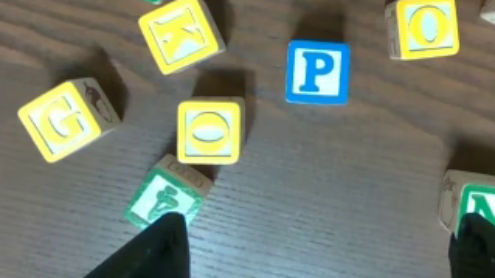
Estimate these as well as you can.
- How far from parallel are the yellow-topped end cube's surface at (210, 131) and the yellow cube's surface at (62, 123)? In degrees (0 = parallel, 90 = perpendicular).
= 0 deg.
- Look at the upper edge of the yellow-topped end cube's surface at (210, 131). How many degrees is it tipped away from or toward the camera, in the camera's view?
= 8 deg toward the camera.
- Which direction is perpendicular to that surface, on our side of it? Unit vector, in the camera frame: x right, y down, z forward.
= (-0.07, 0.15, -0.99)
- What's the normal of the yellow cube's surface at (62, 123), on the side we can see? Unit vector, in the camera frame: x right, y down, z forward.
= (-0.07, 0.16, -0.99)
